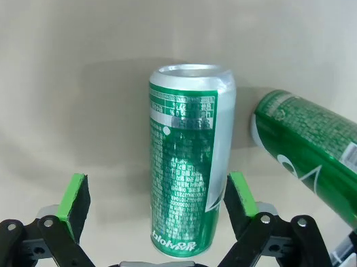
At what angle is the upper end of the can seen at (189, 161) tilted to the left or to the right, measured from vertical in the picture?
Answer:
right by 5 deg
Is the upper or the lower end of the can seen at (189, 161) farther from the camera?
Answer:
lower
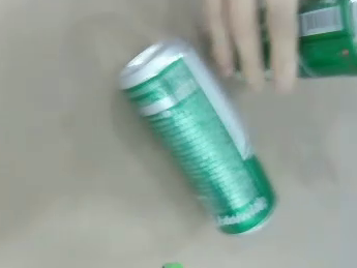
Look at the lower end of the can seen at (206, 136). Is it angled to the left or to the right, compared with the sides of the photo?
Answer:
right
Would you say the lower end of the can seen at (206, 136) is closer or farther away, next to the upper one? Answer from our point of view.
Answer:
farther away
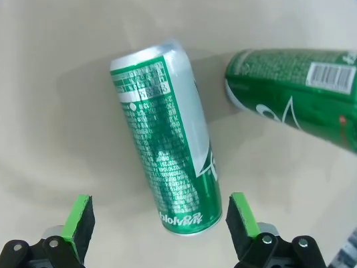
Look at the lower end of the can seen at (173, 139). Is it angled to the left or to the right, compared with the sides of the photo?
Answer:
right
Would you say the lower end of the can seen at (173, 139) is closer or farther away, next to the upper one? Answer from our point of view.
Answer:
farther away
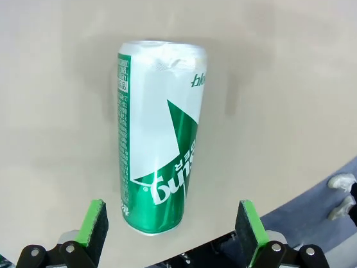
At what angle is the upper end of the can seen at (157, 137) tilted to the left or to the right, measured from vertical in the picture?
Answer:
right by 3 deg
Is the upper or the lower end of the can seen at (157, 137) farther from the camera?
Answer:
lower
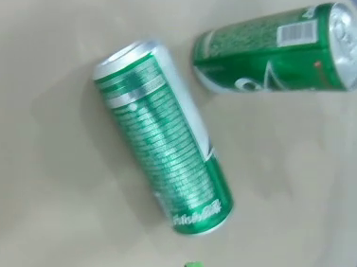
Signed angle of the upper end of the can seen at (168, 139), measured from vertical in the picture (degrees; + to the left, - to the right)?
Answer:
26
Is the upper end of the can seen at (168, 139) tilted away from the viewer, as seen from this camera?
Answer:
no
